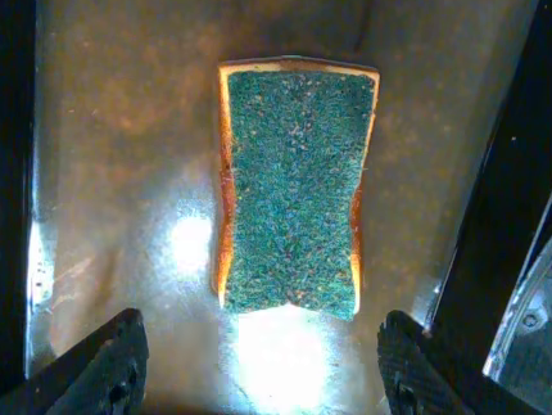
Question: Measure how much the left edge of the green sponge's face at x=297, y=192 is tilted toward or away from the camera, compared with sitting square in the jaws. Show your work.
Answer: Normal (right, down, forward): (0.03, 0.28, -0.96)
Line between the fingertips: (1.00, 0.01, 0.03)
Result: 0 deg

